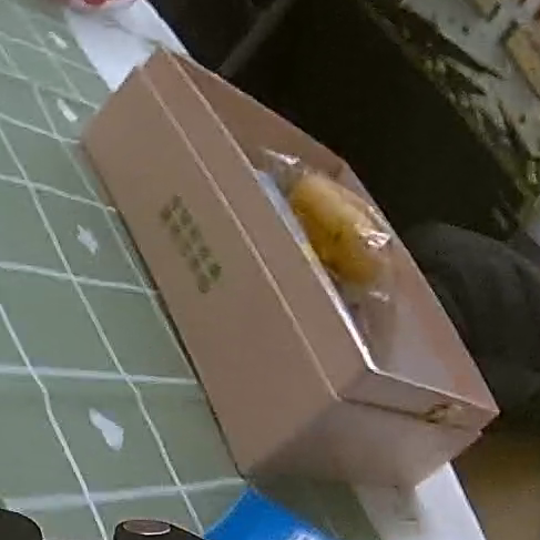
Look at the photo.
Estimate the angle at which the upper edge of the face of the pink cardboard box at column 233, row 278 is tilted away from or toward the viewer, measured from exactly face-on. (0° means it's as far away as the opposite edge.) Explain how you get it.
Normal (right, down, forward): [-0.50, -0.24, -0.83]
Result: 16 degrees away from the viewer.
